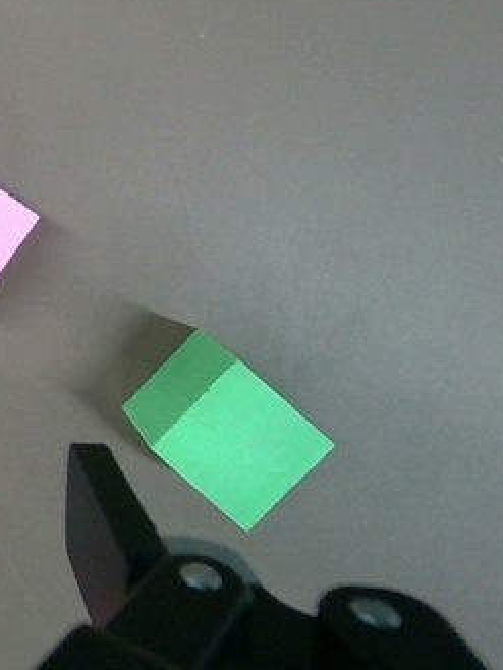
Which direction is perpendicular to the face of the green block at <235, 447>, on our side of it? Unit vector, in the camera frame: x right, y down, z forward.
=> [0.35, 0.23, -0.91]
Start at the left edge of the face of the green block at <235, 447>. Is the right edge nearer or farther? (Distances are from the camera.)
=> Farther.
